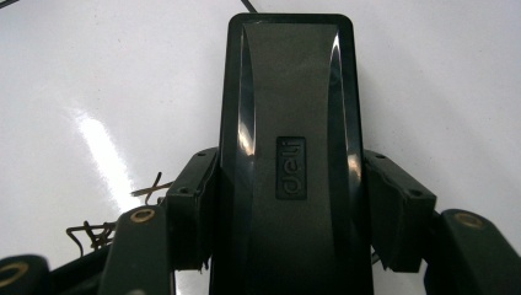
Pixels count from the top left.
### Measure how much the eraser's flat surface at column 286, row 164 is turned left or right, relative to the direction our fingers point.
left by 4°

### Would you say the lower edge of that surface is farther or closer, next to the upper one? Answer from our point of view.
closer

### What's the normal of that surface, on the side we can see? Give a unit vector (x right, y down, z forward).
[-0.04, -0.27, -0.96]

